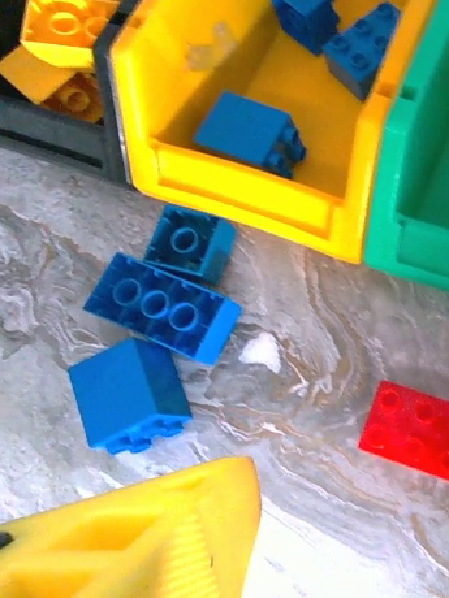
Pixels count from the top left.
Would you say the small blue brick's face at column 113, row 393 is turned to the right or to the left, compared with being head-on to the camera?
to the left
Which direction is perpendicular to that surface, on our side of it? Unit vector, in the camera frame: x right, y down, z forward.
x=-0.39, y=-0.26, z=-0.88
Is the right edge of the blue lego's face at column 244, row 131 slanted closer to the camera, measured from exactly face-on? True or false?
true
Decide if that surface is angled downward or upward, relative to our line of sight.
upward
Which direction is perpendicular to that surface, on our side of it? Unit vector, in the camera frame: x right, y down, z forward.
x=-0.36, y=-0.27, z=-0.89
